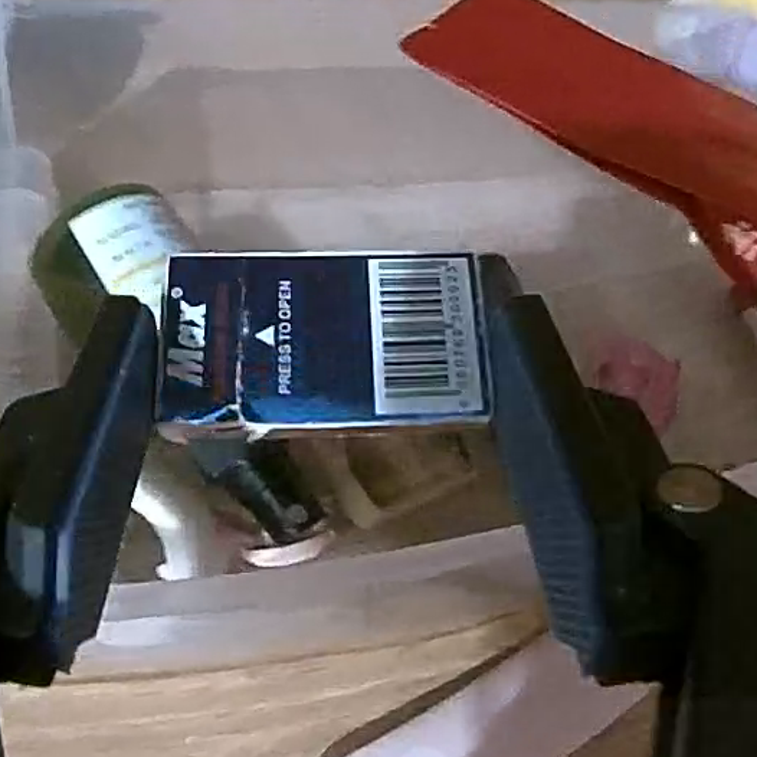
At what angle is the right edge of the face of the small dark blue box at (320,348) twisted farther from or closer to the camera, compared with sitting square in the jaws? 1 degree farther
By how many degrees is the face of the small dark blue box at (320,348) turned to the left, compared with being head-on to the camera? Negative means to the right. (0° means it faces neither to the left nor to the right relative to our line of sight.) -1
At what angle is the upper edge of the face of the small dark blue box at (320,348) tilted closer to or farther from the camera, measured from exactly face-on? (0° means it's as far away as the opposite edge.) 21 degrees farther
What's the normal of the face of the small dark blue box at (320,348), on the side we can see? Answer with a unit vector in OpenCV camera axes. [0.08, -0.33, -0.94]
